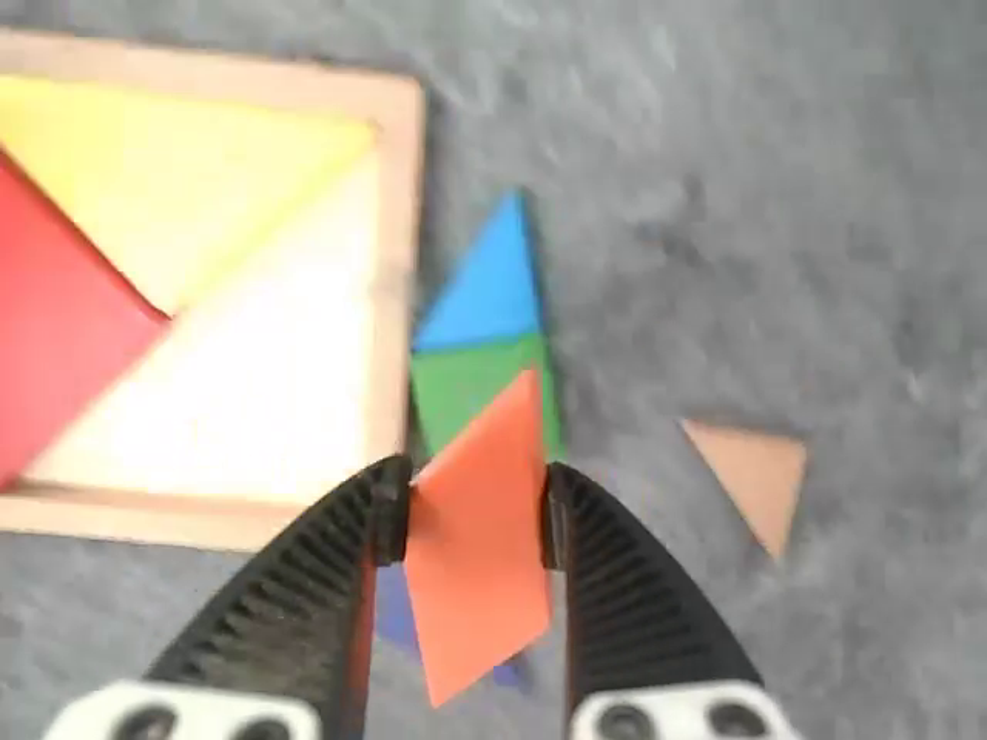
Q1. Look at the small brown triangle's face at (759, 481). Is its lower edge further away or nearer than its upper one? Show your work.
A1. Normal (right, down, forward): [-0.01, 0.24, -0.97]
Result: further away

